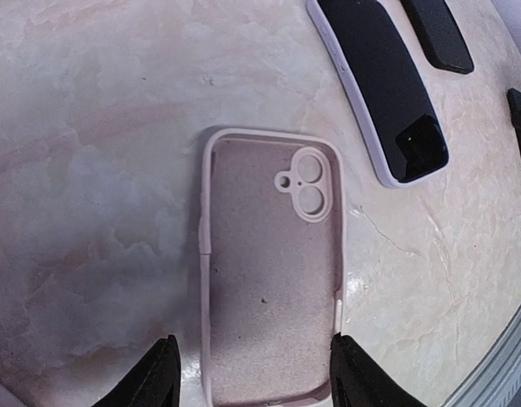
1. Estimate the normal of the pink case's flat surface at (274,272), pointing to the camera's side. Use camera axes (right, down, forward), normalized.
x=0.30, y=-0.11, z=-0.95
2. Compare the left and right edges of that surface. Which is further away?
Right.
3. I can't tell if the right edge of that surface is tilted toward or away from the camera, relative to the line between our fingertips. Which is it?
Away.
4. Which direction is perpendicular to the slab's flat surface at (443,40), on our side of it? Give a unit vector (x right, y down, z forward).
x=0.29, y=-0.09, z=-0.95
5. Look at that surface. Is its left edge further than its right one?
No.
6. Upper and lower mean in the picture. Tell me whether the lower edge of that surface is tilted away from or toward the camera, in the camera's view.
Toward.
